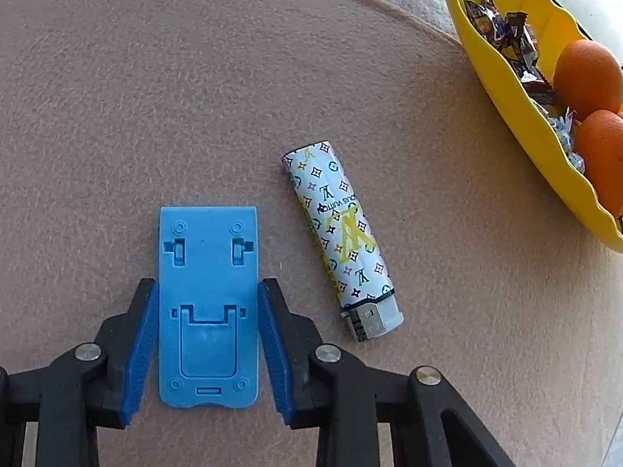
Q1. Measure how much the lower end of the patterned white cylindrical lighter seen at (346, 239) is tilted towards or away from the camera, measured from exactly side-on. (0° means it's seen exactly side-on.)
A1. towards the camera by 2°

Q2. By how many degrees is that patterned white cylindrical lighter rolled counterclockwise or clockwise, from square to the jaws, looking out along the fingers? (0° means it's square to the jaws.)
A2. counterclockwise by 23°

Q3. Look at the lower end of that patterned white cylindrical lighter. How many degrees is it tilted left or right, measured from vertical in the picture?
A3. right by 22°

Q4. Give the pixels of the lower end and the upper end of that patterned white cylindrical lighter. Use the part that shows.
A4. (382, 335) and (303, 144)

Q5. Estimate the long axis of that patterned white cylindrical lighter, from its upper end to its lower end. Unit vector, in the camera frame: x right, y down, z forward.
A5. x=0.39, y=0.92, z=-0.09

